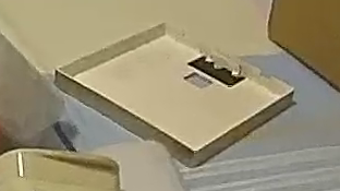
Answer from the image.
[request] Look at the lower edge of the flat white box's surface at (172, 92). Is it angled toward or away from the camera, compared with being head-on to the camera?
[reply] toward the camera
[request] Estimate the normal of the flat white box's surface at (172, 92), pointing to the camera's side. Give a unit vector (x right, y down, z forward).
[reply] x=0.15, y=-0.85, z=-0.51
